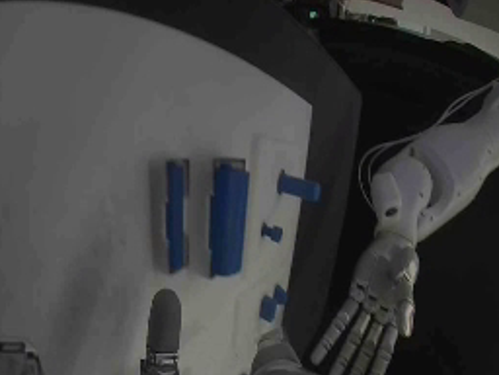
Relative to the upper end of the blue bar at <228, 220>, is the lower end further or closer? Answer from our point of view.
Further
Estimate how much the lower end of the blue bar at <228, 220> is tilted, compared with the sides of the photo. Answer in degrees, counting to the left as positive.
3
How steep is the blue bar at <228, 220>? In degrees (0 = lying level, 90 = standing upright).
3 degrees
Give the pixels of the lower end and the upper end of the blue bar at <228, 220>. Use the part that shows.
<225, 275> and <231, 163>
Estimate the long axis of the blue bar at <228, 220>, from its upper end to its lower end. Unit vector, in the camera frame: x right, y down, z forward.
x=-0.10, y=0.98, z=0.18
